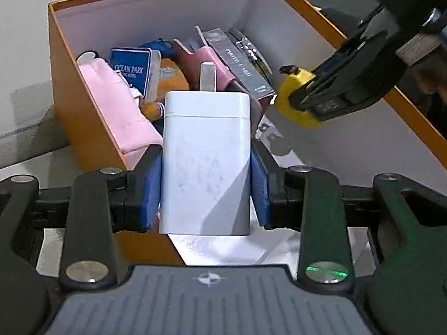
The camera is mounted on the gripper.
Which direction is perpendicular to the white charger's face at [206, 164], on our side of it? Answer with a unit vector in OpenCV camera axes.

[0.05, -0.14, -0.99]

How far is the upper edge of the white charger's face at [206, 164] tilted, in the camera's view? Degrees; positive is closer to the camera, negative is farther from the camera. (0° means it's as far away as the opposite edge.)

-8

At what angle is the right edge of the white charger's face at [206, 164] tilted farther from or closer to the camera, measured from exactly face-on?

0°

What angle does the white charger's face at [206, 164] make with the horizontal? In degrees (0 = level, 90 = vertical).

21°

